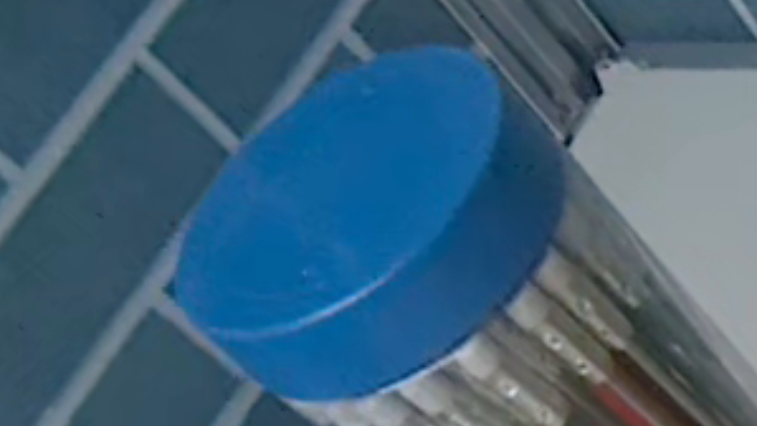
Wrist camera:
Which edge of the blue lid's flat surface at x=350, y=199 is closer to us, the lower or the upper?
Lower

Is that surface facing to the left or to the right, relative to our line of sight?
Left

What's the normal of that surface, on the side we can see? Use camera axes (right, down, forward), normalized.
x=-0.62, y=-0.66, z=-0.42

